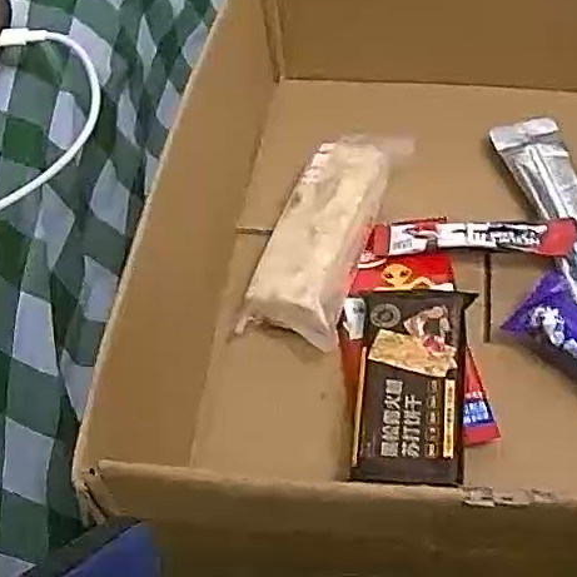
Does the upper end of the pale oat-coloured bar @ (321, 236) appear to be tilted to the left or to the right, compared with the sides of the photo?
right
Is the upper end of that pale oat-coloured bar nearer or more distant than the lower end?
more distant
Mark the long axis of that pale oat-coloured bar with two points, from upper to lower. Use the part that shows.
(373, 123) and (271, 350)
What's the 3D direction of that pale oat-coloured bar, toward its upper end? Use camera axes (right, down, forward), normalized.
x=0.36, y=-0.79, z=0.49
